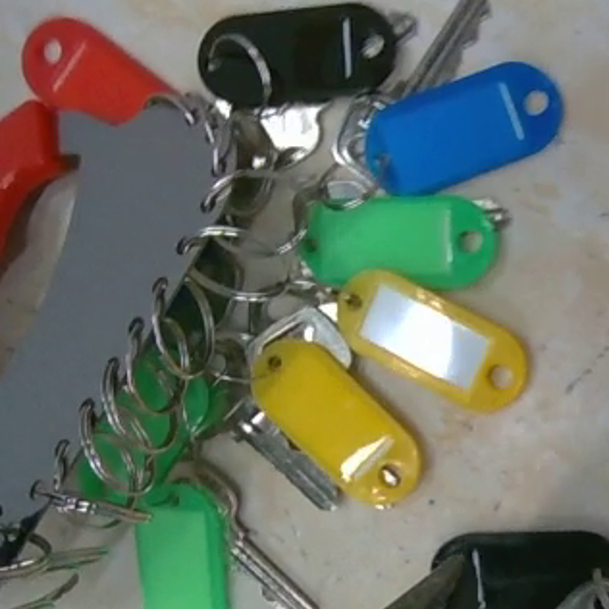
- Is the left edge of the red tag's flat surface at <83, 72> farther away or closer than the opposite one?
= farther away
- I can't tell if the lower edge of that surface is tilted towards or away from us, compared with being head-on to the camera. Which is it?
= towards
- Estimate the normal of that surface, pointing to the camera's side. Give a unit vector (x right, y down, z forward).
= [-0.46, -0.16, -0.88]
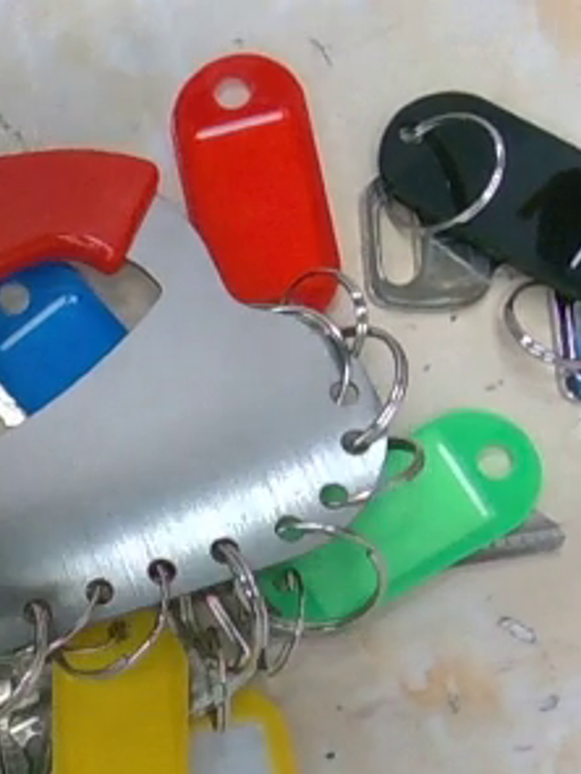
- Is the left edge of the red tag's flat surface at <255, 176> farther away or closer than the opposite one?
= closer
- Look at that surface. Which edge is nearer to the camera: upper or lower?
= lower
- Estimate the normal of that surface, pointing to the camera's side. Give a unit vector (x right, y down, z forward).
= [0.18, -0.29, -0.94]
